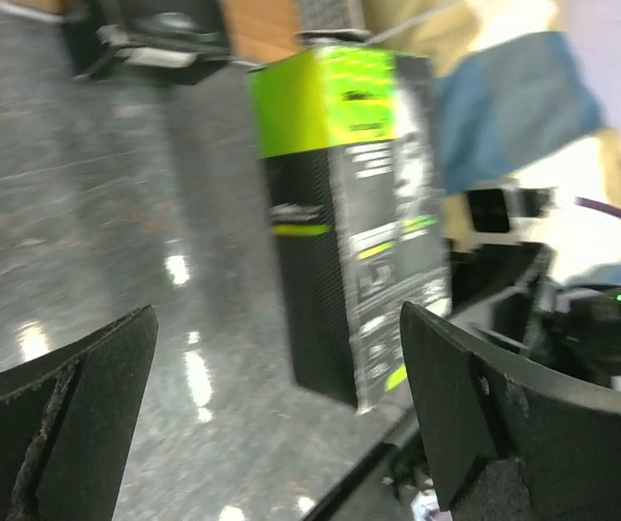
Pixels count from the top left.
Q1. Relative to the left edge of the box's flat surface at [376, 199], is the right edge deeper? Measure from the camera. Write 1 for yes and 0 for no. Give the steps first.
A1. Normal (right, down, forward): x=0.70, y=0.09, z=-0.71
Result: 1

